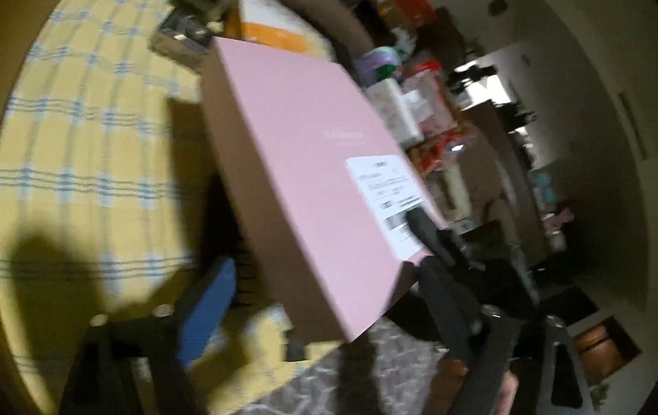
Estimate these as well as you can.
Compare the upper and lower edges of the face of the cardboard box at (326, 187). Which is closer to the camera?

lower

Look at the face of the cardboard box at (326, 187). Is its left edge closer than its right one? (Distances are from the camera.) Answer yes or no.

yes

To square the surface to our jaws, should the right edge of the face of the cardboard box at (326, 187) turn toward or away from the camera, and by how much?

turn it 34° toward the camera

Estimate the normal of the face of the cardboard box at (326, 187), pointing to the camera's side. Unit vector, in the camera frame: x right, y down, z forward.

x=0.58, y=-0.41, z=-0.70

